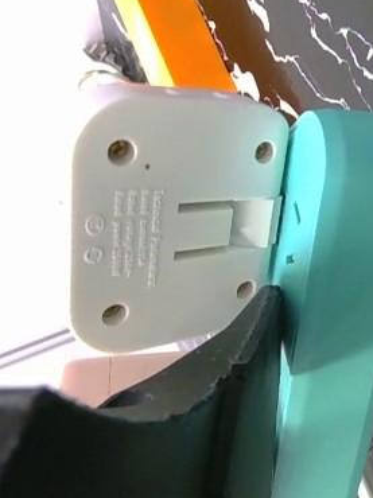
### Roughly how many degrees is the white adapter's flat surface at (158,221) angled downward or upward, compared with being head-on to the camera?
Down by 23 degrees

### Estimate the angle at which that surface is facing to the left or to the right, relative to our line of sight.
Right by 21 degrees

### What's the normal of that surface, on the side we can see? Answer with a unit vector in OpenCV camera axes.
x=0.38, y=0.40, z=-0.83

